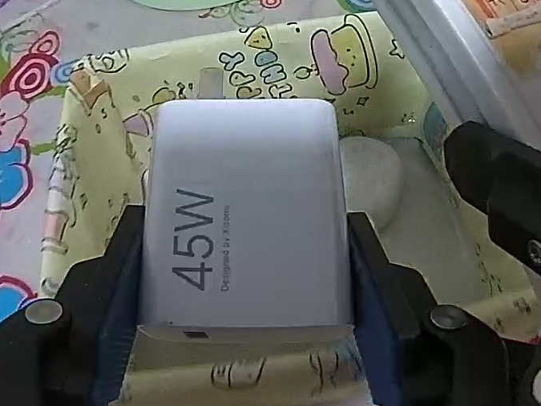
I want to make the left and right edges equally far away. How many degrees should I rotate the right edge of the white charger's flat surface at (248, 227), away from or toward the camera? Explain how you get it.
Normal (right, down, forward): [0.04, -0.39, -0.92]
Result: 0°

